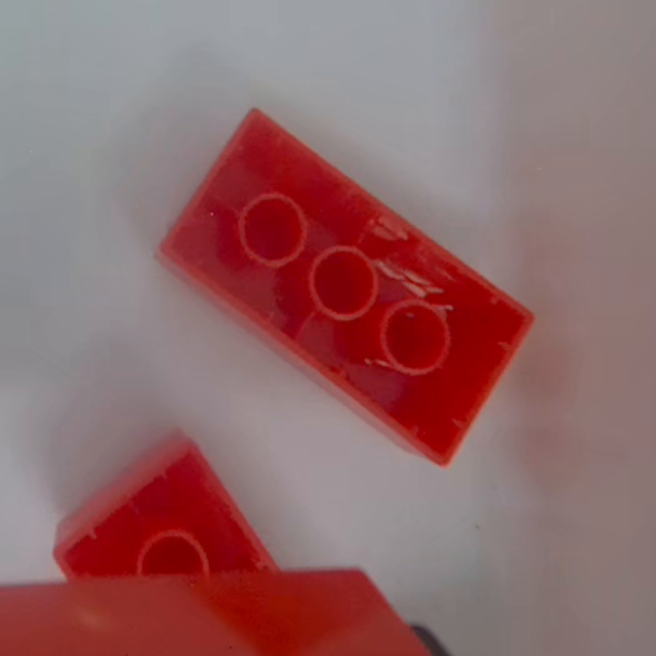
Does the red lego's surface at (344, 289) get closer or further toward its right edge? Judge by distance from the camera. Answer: further
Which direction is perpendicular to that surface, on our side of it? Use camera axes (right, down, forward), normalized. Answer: (0.24, 0.07, -0.97)
